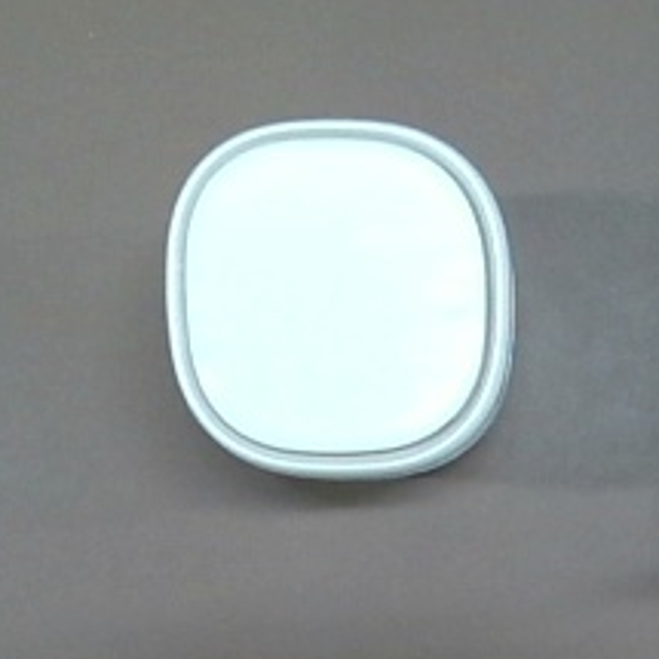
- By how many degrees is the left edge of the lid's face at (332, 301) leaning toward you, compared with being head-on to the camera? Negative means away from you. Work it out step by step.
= Normal (right, down, forward): (-0.17, -0.11, -0.98)
Result: -10
